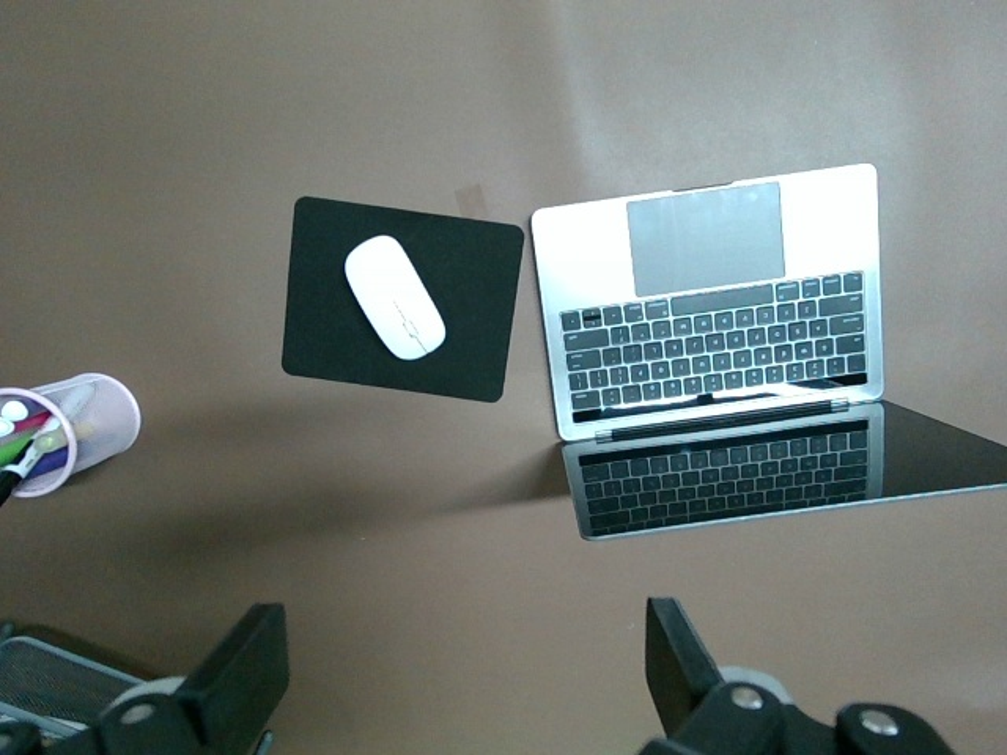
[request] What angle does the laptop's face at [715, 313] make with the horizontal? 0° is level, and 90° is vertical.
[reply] 1°
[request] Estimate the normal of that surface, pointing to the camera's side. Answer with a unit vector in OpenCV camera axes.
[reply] (-0.01, 0.16, -0.99)
